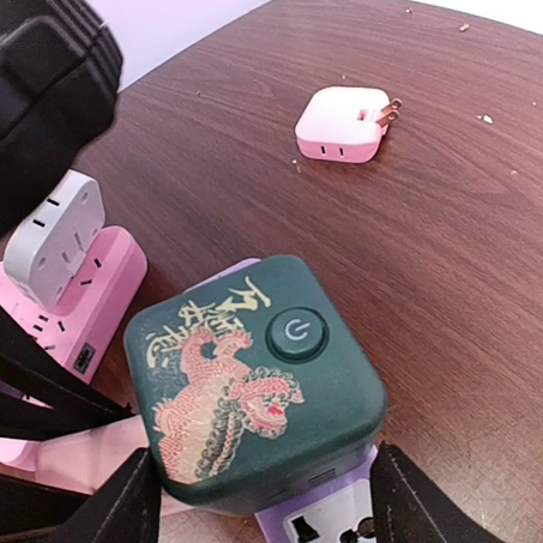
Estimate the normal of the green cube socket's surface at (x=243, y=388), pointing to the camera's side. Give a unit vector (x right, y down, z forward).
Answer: (-0.16, -0.60, -0.79)
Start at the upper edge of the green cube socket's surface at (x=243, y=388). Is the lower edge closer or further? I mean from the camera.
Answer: Closer.
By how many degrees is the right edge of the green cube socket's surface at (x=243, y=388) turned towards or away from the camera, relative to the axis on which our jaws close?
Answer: Towards by 9 degrees.
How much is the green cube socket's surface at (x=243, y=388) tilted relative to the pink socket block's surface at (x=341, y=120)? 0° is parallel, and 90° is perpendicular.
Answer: 7 degrees.
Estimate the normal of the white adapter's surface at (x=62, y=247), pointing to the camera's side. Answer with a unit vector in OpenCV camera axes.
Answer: (0.92, 0.39, 0.04)
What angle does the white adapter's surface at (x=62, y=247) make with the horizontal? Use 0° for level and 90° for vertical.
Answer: 61 degrees.
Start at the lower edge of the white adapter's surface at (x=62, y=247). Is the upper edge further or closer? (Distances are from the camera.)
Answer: Closer.
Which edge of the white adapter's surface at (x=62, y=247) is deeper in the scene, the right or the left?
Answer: Right.
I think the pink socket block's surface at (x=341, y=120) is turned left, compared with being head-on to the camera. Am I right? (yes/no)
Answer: Yes.
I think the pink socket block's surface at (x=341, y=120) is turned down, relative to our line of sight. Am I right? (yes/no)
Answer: No.
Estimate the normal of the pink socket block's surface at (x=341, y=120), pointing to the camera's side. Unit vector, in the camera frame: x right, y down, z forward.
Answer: (-0.24, -0.53, -0.82)
